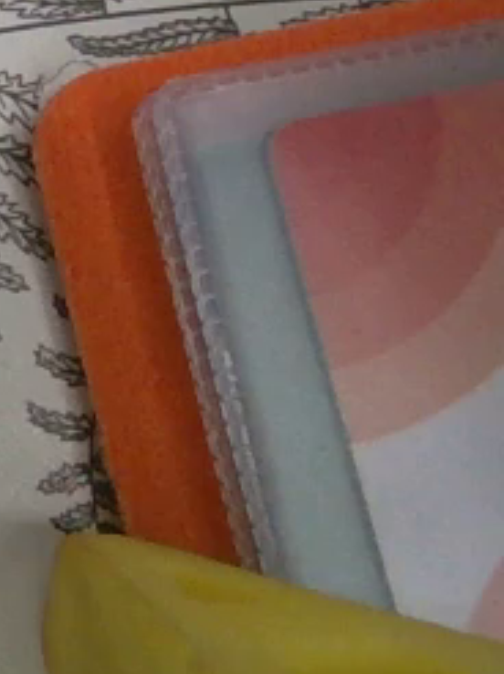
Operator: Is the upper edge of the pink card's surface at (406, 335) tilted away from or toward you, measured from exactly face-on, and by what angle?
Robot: toward me by 2 degrees
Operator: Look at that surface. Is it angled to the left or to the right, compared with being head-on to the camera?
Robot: to the right
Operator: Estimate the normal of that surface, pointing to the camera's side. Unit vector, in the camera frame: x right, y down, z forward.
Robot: (0.51, 0.03, -0.86)
